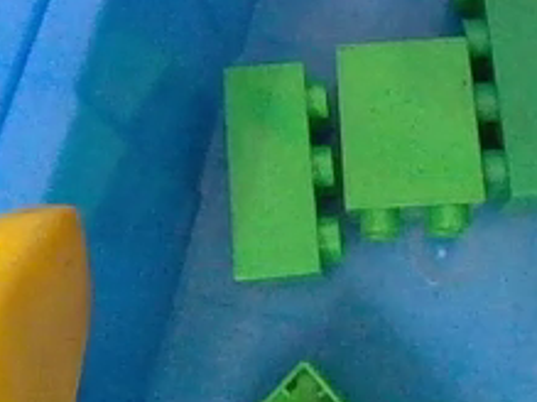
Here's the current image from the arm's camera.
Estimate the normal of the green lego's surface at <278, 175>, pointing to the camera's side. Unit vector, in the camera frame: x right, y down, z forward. (-0.11, -0.11, -0.99)
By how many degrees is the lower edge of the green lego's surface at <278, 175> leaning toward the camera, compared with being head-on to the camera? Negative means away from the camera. 8
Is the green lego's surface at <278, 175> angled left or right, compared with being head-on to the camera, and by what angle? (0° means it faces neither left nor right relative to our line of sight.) left by 6 degrees
